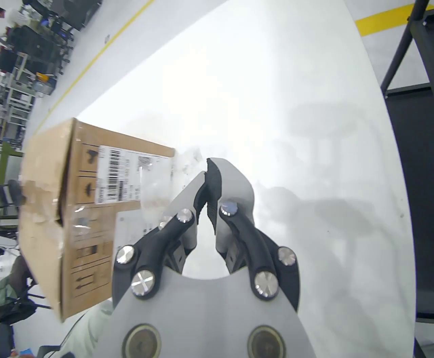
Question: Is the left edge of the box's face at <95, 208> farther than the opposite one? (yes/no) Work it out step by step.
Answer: Normal (right, down, forward): x=0.86, y=0.03, z=-0.51
Result: no

